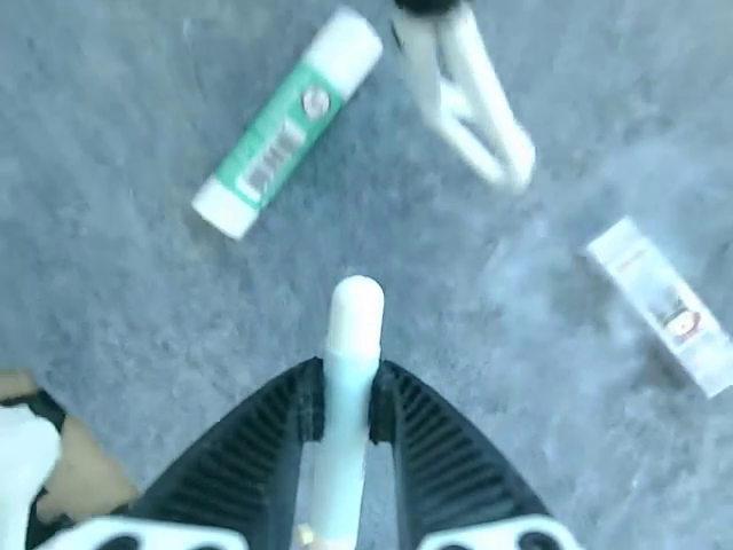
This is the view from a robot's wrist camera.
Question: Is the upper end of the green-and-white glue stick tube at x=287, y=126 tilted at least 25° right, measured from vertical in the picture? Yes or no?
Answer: yes

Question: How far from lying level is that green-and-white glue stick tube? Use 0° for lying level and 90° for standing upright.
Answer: 1°

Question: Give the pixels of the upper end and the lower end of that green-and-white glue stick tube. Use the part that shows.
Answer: x=364, y=18 and x=213, y=227

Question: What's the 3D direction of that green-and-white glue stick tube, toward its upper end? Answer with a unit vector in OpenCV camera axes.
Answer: x=0.59, y=-0.81, z=-0.03

